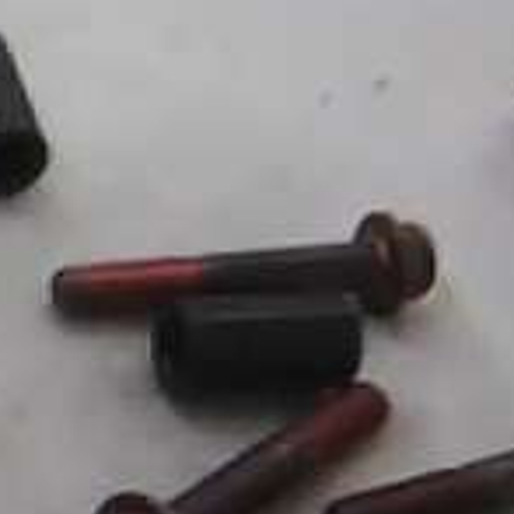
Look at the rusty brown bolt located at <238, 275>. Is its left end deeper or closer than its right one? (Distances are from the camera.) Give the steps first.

Ends: left <50, 293>; right <436, 257>
Axis, right to left (right, down, forward): x=-0.90, y=0.08, z=-0.43
Result: Closer.

